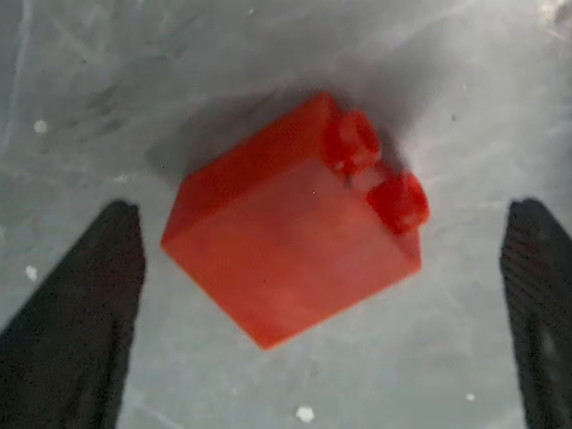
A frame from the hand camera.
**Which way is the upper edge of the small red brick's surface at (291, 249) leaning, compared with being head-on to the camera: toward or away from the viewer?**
toward the viewer

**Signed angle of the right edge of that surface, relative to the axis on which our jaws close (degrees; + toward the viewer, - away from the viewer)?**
4

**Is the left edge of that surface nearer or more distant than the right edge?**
more distant

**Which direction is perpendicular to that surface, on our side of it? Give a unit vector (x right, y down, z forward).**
(-0.12, 0.72, -0.68)

